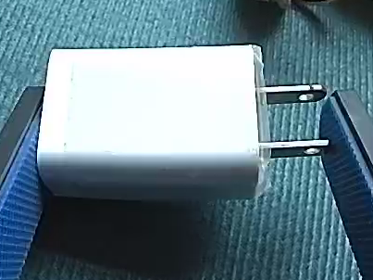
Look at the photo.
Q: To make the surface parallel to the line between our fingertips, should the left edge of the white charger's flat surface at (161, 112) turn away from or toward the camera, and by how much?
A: Turn it toward the camera by 1°
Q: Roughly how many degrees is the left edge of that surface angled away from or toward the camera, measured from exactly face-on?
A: Away by 3°
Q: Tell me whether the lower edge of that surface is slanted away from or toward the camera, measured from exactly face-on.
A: Toward
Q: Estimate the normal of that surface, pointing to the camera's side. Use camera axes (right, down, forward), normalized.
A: x=-0.01, y=-0.37, z=-0.93
